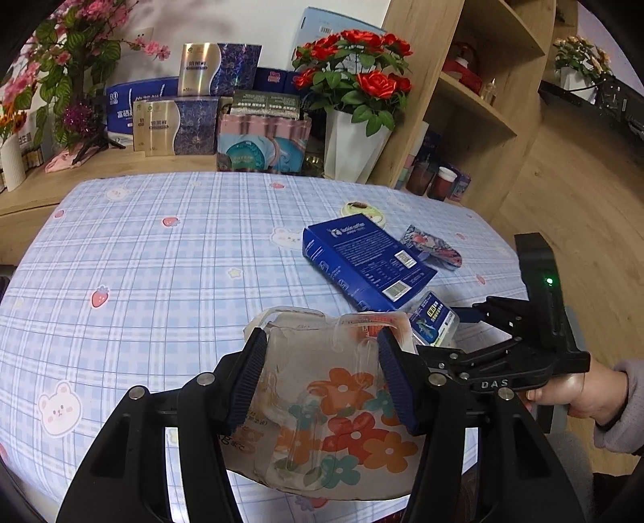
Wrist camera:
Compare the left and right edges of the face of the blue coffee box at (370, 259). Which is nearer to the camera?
The left edge
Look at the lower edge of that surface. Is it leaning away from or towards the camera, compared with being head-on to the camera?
Towards the camera
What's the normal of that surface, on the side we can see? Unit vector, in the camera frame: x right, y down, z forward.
(0.27, -0.72, -0.64)
